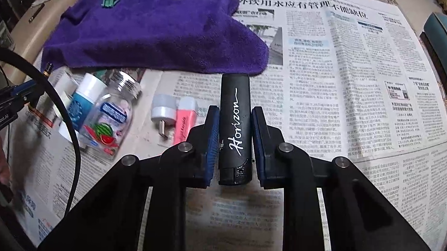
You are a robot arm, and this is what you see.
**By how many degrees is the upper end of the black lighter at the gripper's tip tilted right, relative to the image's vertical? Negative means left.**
1

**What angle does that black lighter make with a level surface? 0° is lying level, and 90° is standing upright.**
6 deg

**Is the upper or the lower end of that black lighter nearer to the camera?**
the lower end

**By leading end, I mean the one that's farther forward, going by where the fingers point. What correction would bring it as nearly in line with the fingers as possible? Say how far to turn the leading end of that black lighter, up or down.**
turn it 45 deg down

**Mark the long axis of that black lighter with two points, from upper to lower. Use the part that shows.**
235,73 and 234,185

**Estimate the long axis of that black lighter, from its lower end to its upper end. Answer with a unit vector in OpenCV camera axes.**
(0.03, -0.98, 0.21)

